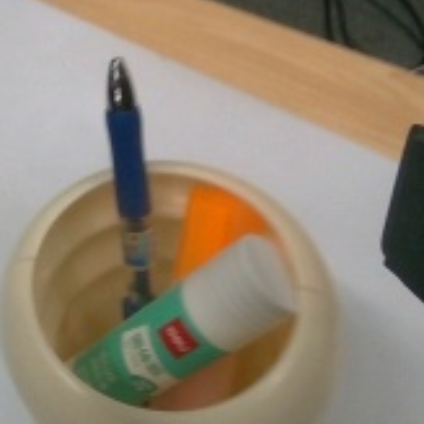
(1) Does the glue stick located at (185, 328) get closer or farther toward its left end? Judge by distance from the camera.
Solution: farther
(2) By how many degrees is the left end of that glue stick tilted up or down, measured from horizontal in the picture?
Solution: 31 deg down
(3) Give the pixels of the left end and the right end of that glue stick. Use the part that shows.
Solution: (83, 389) and (286, 266)
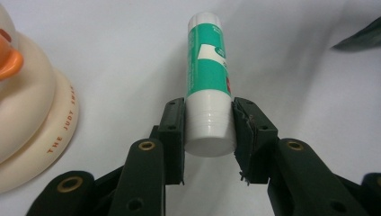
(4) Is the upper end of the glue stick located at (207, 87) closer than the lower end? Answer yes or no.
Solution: no
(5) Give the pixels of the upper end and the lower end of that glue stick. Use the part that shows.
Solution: (206, 12) and (209, 157)
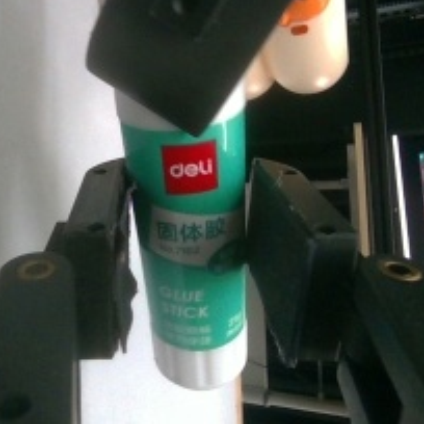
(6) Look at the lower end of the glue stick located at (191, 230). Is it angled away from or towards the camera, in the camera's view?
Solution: away from the camera
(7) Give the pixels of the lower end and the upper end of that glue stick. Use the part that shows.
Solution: (206, 388) and (178, 85)
